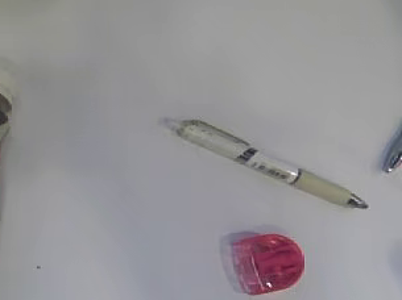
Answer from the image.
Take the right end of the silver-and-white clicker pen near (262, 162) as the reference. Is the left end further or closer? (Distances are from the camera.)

Closer.

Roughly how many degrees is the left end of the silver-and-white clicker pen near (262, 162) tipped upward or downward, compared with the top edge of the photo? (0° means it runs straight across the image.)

Upward by 24°.

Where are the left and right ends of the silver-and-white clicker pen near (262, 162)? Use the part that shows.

(169, 121) and (366, 208)

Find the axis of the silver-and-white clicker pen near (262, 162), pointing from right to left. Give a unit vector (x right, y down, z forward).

[-0.86, -0.42, -0.29]

